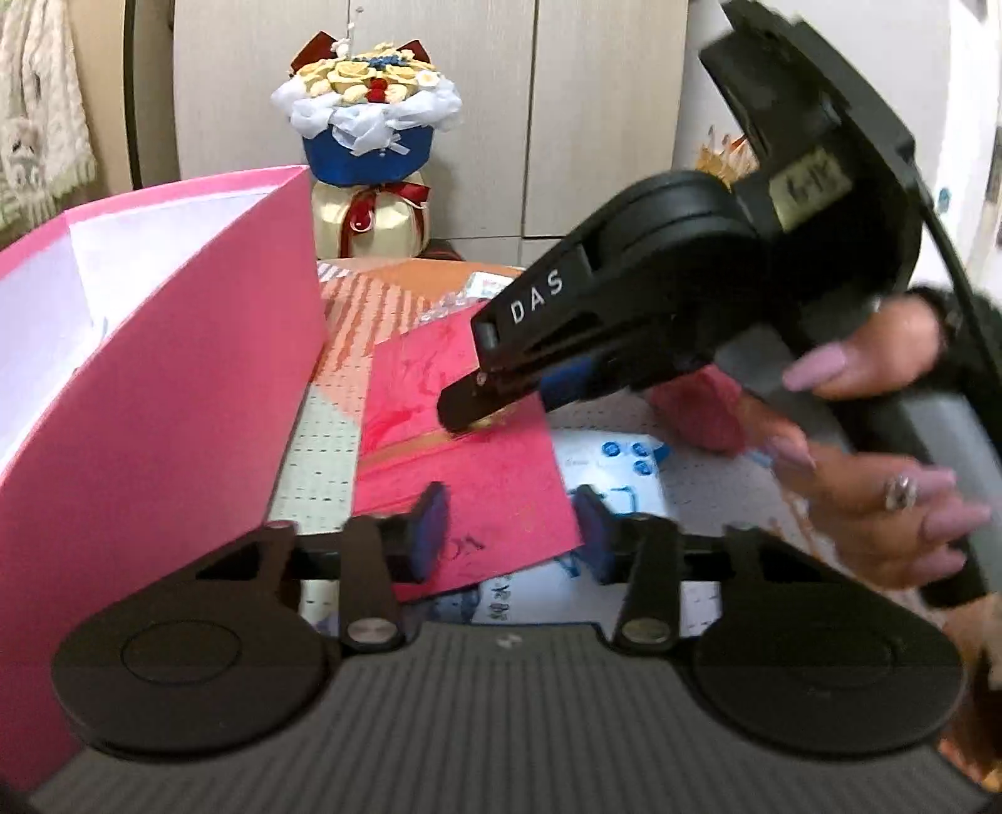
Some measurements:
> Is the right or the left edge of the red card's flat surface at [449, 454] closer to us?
The right edge
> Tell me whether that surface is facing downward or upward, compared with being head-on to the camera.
Upward
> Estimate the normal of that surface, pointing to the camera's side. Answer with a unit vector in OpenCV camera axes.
(-0.39, -0.68, -0.62)
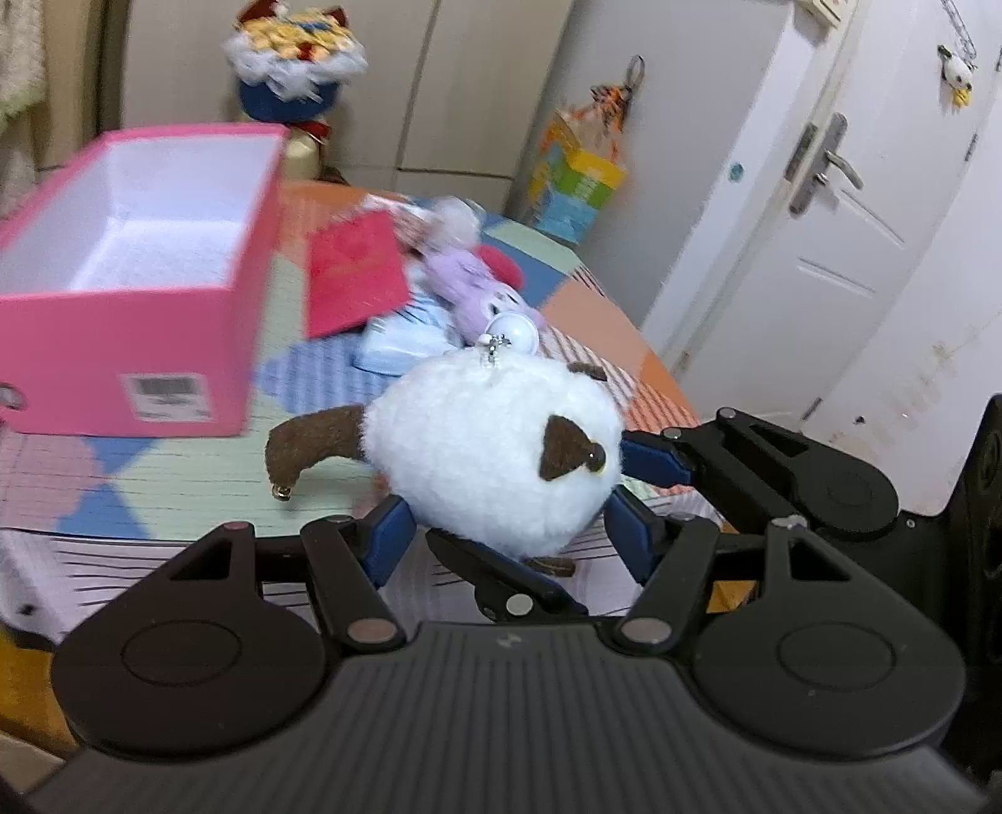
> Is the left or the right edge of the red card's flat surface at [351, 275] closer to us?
The right edge
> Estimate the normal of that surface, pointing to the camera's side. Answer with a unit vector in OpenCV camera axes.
(-0.14, -0.59, -0.80)
